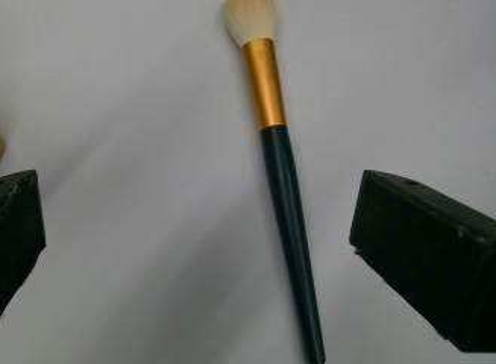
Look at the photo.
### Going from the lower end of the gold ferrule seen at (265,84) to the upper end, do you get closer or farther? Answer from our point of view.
farther

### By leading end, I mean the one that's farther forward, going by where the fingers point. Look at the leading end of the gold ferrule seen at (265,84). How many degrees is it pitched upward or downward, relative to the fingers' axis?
up by 59°

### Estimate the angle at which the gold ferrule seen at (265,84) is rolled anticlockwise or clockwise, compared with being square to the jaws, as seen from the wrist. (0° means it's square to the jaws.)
anticlockwise by 7°

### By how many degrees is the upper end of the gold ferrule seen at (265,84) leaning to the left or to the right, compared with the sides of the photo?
left by 11°

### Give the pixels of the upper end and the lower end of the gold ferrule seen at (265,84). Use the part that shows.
(256,40) and (273,126)

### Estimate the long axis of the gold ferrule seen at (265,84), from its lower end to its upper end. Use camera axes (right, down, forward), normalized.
[-0.16, -0.97, 0.21]

